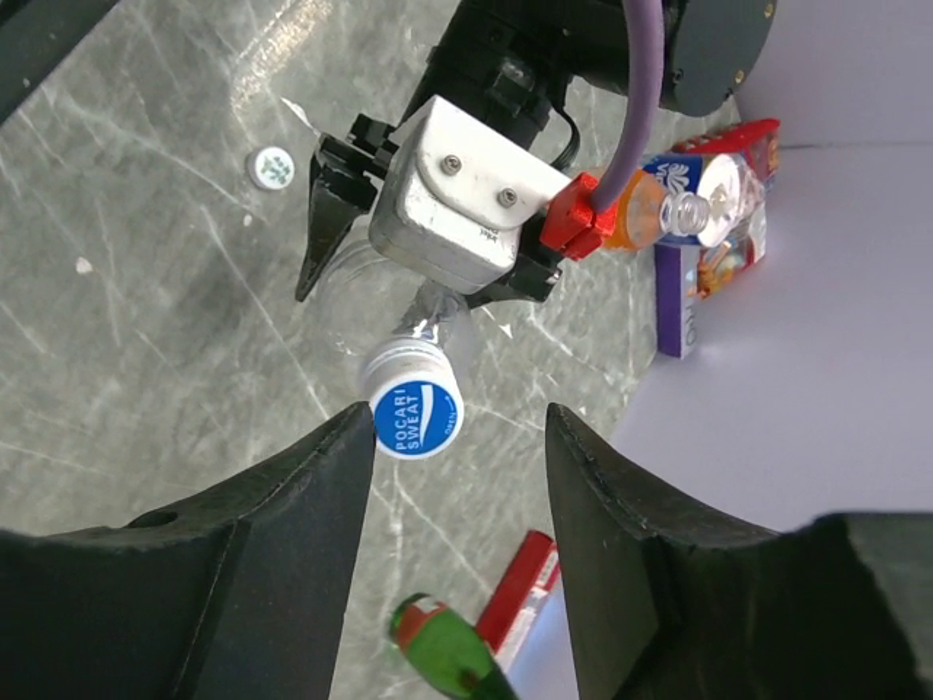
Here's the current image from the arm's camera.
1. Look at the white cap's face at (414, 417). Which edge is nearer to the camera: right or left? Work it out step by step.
Normal (right, down, forward): (0.26, 0.35, -0.90)
Result: Left.
